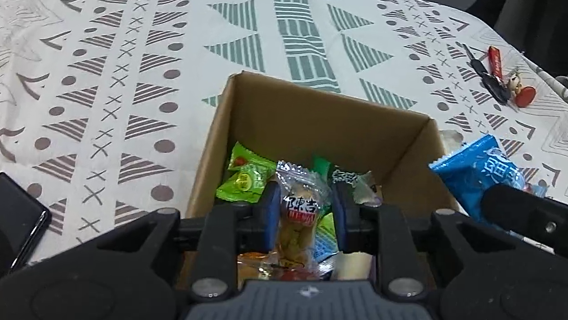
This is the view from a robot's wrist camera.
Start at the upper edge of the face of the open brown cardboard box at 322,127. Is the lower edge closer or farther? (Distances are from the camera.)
Farther
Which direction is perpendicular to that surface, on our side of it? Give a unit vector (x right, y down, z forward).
[-0.10, 0.74, -0.67]
